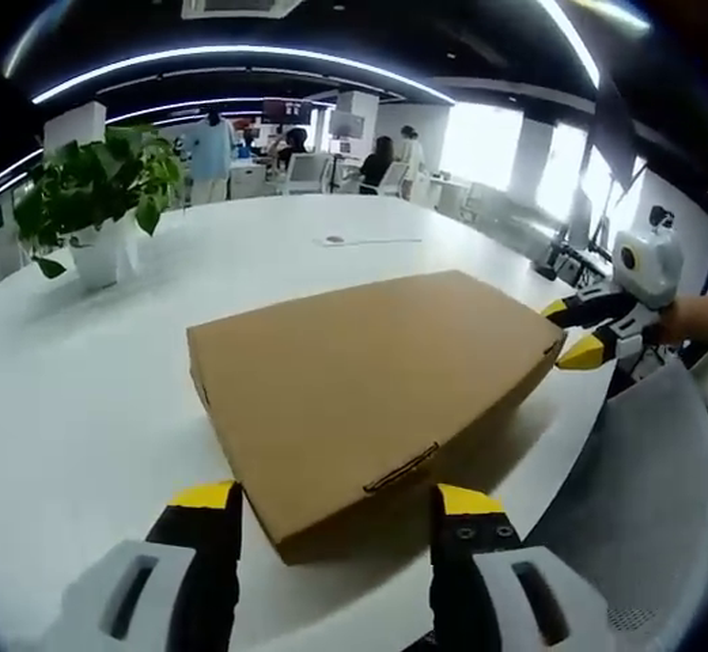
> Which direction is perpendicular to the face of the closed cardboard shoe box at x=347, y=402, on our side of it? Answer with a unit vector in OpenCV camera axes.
[0.08, -0.84, -0.54]
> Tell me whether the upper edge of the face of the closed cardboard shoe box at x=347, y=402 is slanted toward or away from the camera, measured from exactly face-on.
away
